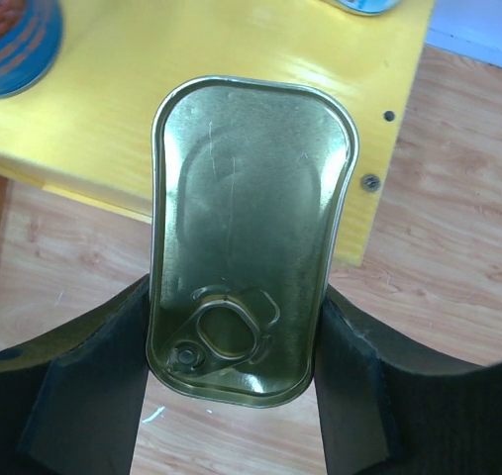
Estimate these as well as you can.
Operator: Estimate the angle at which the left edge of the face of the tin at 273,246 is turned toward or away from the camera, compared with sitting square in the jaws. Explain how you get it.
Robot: Normal (right, down, forward): x=0.01, y=0.19, z=-0.98
Line between the fingertips: x=1.00, y=0.00, z=0.01
Result: 0 deg
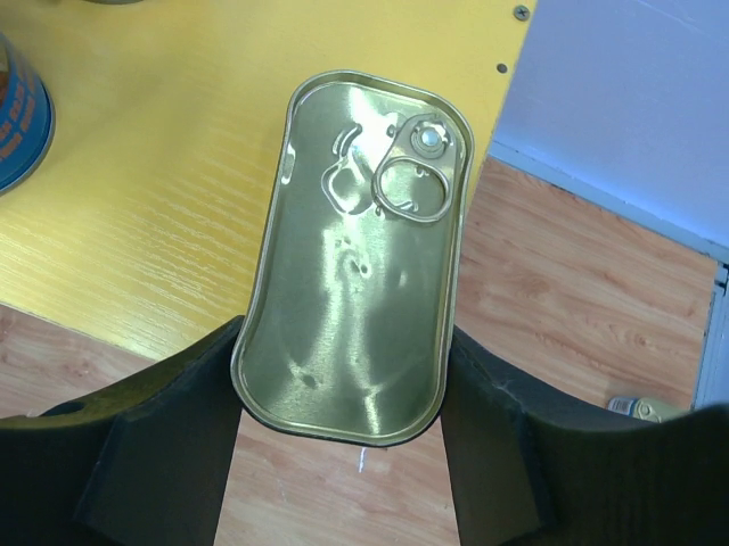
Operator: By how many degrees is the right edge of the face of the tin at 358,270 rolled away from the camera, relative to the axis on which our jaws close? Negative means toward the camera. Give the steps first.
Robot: Normal (right, down, forward): x=0.07, y=-0.24, z=-0.97
Line between the fingertips: x=1.00, y=0.00, z=0.01
Result: 4
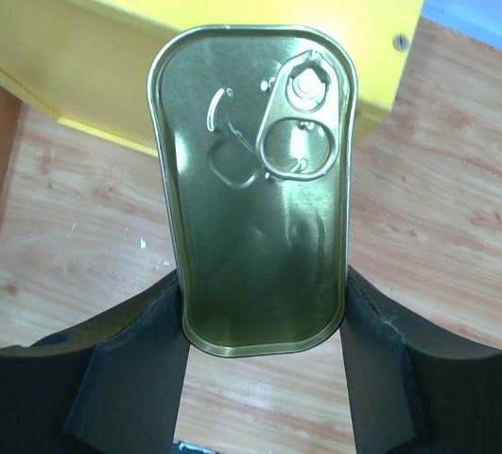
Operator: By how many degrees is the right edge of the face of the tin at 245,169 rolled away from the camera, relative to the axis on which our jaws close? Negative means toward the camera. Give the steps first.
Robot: Normal (right, down, forward): x=0.01, y=0.30, z=-0.95
Line between the fingertips: x=1.00, y=0.00, z=-0.09
Result: 5
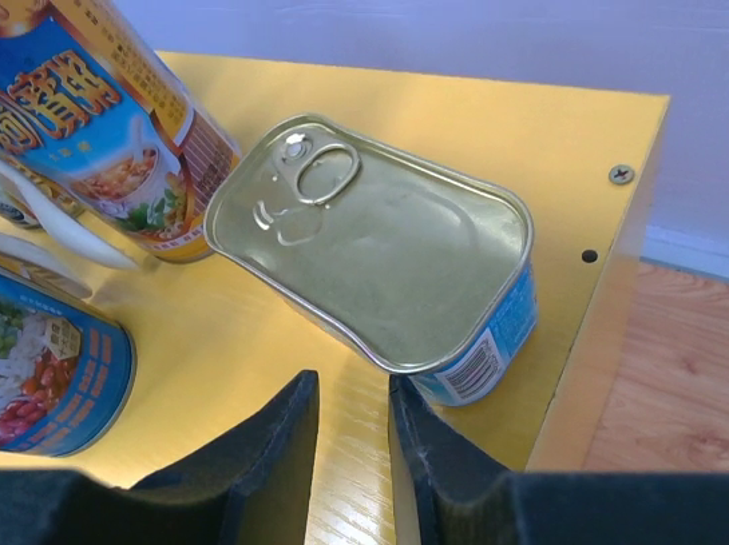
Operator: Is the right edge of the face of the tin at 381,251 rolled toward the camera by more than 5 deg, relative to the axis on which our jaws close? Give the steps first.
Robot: Normal (right, down, forward): x=-0.34, y=-0.43, z=-0.84
Line between the fingertips: x=1.00, y=0.00, z=-0.02
Result: yes
